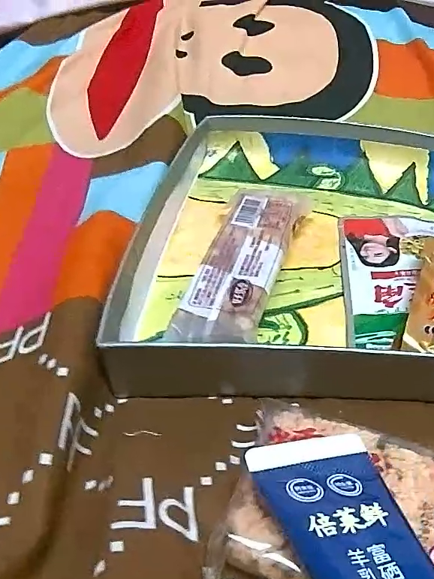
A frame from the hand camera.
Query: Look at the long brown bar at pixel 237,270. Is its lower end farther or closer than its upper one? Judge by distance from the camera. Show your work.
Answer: Ends: lower 201,357; upper 278,185
Axis, upper to lower (right, down, forward): x=-0.26, y=0.62, z=-0.74
Result: Closer.
